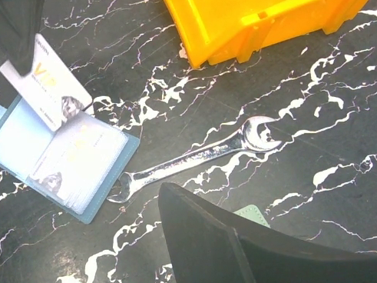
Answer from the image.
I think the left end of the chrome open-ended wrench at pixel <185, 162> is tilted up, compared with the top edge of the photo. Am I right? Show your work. Ends: left <105, 193>; right <277, 126>
Result: No
